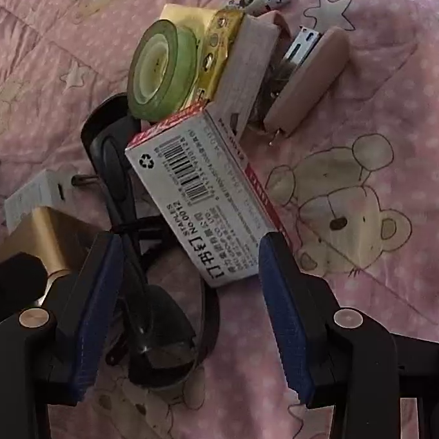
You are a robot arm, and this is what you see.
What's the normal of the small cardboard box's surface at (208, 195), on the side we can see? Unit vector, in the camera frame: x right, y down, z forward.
(-0.23, 0.48, -0.85)
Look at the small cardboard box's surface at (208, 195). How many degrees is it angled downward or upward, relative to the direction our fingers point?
4 deg downward
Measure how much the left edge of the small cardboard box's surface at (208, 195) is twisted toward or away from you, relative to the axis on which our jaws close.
18 deg away from me
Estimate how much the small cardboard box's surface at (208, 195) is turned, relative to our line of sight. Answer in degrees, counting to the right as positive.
-16
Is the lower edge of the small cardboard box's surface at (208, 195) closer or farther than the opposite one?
farther
